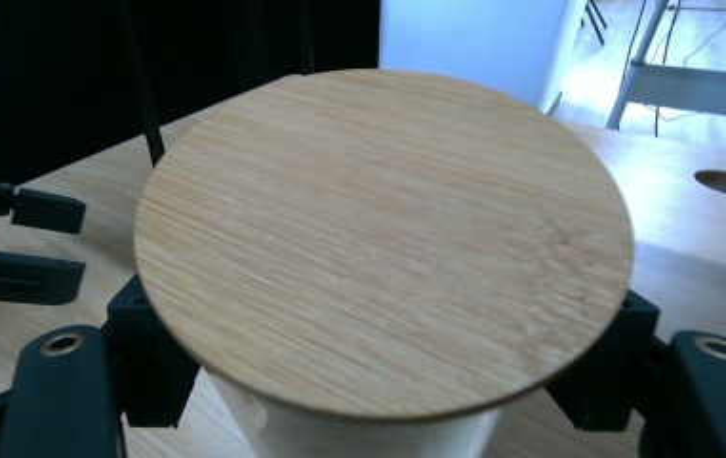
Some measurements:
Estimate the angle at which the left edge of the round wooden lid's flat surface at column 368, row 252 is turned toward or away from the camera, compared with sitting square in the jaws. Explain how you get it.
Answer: Normal (right, down, forward): [0.03, -0.68, -0.74]
Line between the fingertips: [0.99, 0.01, 0.11]
Result: away from the camera by 3 degrees
